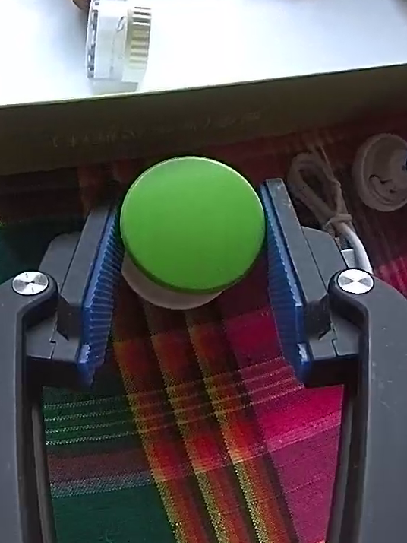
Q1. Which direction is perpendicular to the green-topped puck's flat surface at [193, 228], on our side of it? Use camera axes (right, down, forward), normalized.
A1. x=0.13, y=-0.21, z=-0.97

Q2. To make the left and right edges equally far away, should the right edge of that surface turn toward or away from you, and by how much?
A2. Turn it 7° toward me

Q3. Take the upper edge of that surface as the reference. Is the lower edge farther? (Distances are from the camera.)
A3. Nope

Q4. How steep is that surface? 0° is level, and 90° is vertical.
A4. 5°

